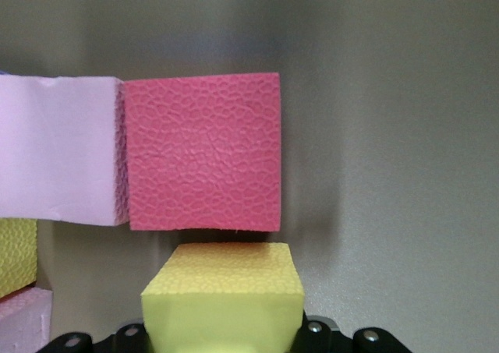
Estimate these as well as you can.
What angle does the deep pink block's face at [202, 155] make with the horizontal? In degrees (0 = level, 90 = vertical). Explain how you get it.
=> Normal (right, down, forward): [-0.11, 0.00, -0.99]
Up: [-0.10, 0.04, -0.99]
Result: 2°
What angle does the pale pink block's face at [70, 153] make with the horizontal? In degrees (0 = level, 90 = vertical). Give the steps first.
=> Normal (right, down, forward): [-0.06, 0.04, -1.00]
Up: [-0.10, 0.04, -0.99]
Result: 2°
